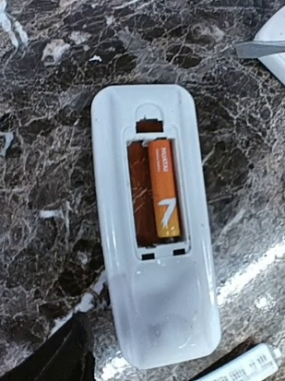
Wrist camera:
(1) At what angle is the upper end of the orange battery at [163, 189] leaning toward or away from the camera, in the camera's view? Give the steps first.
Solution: Ends: upper [158, 139]; lower [169, 238]
Axis, lower to upper (right, down, forward): x=-0.11, y=-0.99, z=0.03
Result: away by 2 deg
